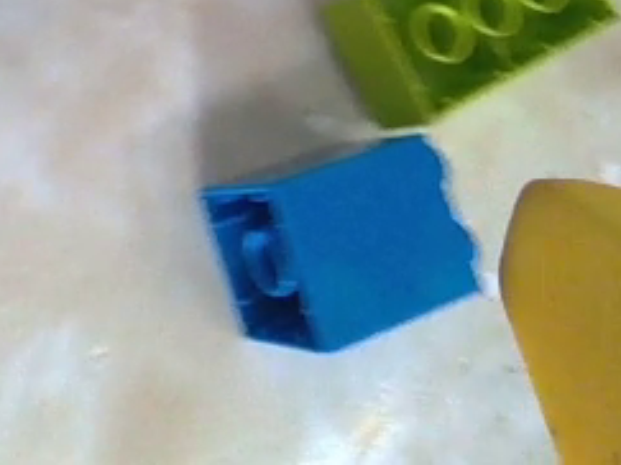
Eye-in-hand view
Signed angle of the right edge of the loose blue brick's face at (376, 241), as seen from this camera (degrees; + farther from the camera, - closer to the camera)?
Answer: 34
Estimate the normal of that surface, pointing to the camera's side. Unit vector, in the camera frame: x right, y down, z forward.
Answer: [0.50, -0.03, -0.86]
